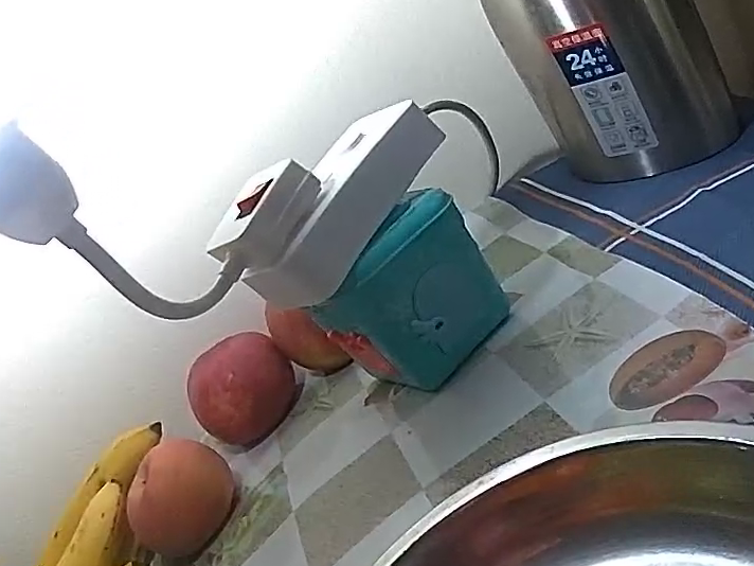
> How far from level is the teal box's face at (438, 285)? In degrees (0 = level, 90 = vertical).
87 degrees
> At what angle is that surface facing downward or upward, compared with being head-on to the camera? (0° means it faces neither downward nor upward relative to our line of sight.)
down by 6 degrees
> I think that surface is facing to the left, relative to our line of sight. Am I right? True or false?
false
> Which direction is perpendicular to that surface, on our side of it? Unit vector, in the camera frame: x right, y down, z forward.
(0.53, 0.06, -0.85)
